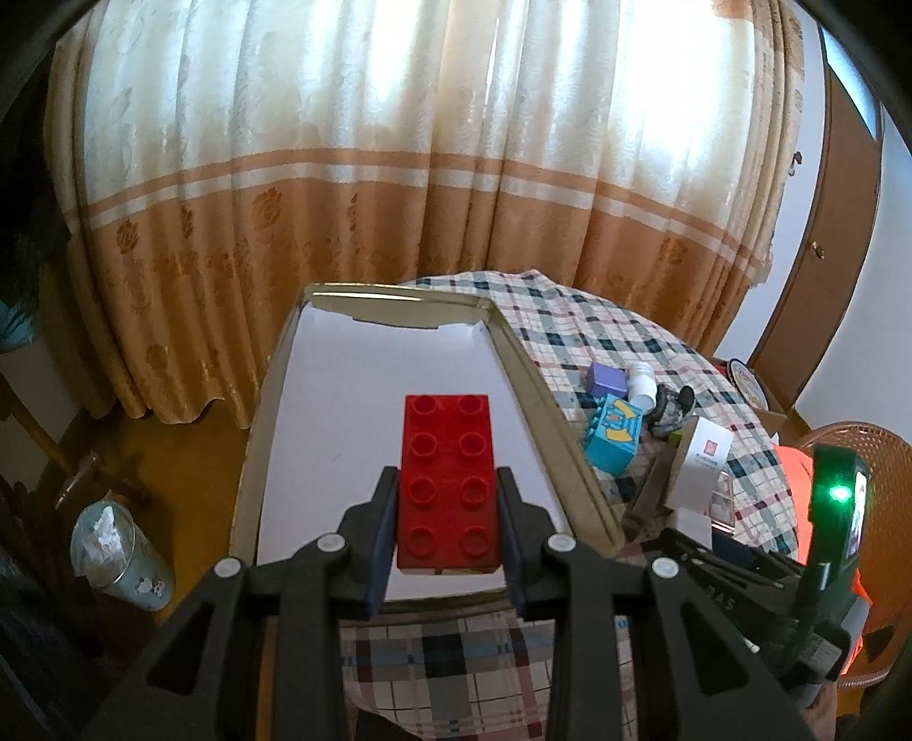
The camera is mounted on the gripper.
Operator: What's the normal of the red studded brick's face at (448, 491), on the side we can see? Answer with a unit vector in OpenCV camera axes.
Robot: x=0.03, y=-0.61, z=-0.80
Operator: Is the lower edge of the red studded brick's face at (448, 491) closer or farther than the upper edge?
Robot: Closer
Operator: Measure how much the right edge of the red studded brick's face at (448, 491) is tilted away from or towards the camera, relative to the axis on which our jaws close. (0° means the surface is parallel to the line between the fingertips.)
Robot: Towards the camera by 1°
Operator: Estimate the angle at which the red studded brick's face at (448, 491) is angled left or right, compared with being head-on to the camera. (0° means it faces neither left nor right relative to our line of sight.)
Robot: Right by 1°
